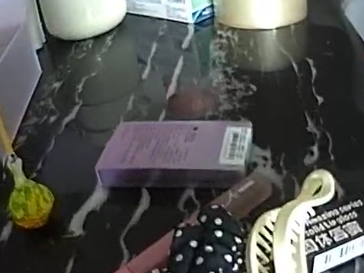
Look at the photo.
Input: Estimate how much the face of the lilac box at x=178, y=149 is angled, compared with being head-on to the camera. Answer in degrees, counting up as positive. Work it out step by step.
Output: Normal (right, down, forward): [-0.16, -0.81, -0.56]
Result: 54
